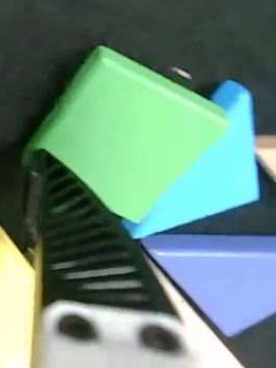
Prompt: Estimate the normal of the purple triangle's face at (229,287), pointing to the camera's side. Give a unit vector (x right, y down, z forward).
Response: x=0.36, y=0.56, z=-0.75

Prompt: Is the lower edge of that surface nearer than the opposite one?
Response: nope

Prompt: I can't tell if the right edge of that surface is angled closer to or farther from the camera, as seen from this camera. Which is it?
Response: farther from the camera

